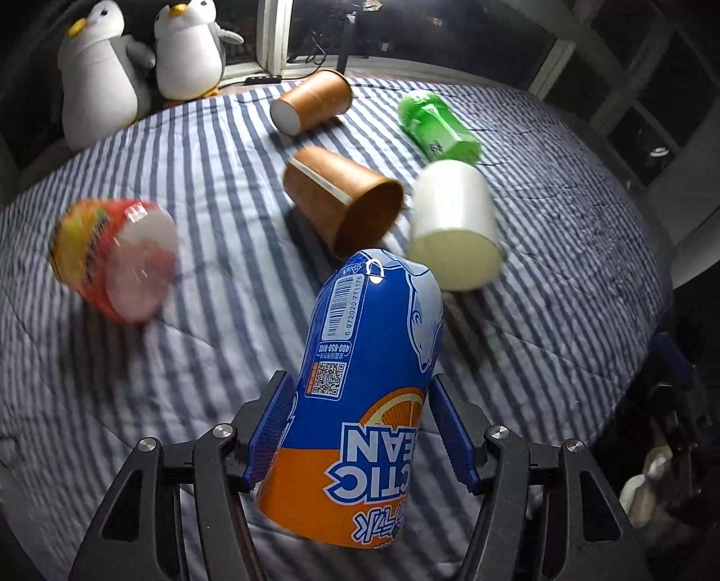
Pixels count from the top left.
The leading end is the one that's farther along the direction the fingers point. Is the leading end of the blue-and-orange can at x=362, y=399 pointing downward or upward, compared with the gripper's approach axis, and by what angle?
upward by 45 degrees

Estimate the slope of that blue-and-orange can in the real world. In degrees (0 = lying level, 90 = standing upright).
3 degrees

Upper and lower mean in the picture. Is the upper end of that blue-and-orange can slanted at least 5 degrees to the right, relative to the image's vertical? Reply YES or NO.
YES

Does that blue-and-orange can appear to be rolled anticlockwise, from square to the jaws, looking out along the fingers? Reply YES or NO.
NO

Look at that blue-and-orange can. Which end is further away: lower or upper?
the upper end

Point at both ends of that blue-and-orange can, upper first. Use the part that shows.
x=394, y=252 and x=325, y=542

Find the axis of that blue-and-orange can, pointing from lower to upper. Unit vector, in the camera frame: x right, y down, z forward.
(0.22, -0.83, 0.52)

